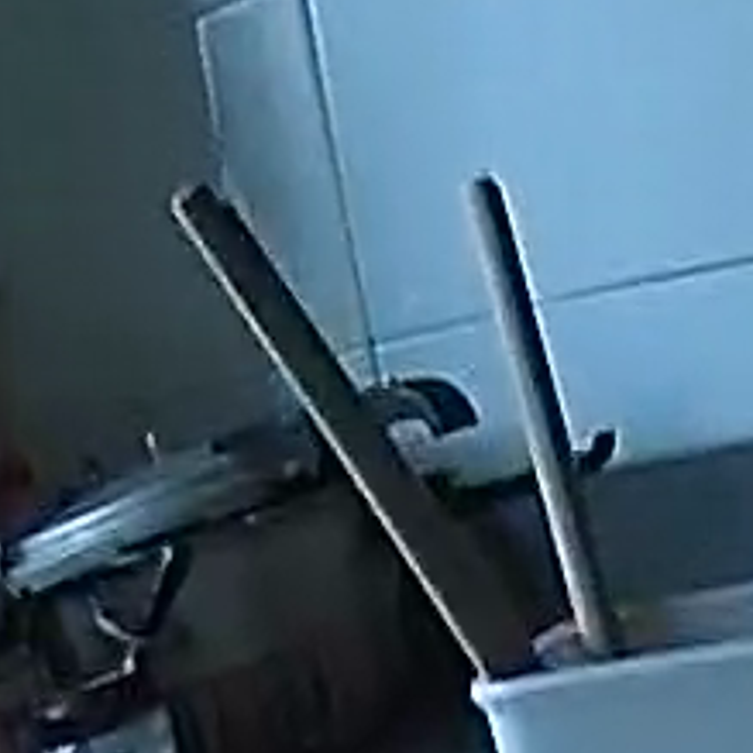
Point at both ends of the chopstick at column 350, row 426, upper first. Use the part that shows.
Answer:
column 182, row 183 and column 520, row 673
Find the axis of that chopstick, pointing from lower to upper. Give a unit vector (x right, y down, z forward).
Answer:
x=-0.56, y=-0.83, z=0.07
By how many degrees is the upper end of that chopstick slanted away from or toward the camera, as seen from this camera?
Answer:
Away from the camera by 3 degrees
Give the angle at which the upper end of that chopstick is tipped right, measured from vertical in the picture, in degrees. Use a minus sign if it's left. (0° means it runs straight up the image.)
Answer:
-35
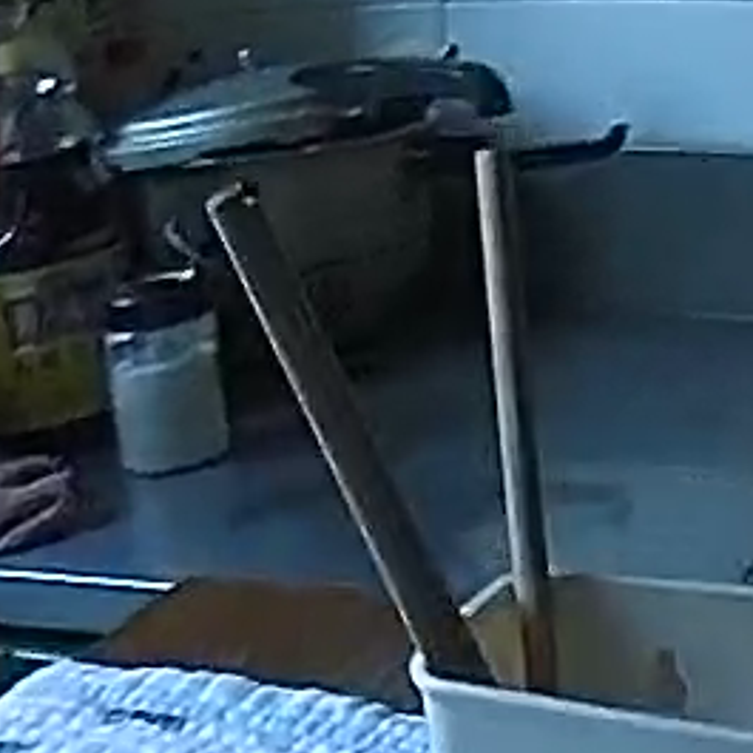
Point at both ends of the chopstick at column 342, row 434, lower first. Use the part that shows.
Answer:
column 466, row 685 and column 221, row 185
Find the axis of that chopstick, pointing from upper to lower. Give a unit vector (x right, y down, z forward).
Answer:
x=0.43, y=0.89, z=0.15
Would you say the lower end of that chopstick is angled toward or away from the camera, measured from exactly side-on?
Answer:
Away from the camera
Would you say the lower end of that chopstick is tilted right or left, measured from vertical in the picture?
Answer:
Right
